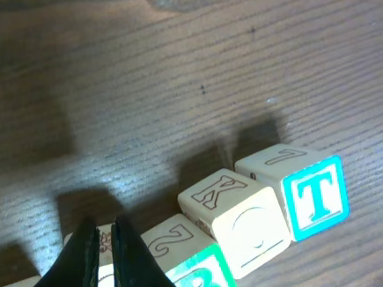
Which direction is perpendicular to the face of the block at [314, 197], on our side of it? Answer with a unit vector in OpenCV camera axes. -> (0.48, 0.15, -0.87)
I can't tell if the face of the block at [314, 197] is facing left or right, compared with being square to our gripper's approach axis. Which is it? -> Right
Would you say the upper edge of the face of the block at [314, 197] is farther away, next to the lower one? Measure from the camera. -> No
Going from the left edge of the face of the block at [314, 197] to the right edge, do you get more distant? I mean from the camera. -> Yes
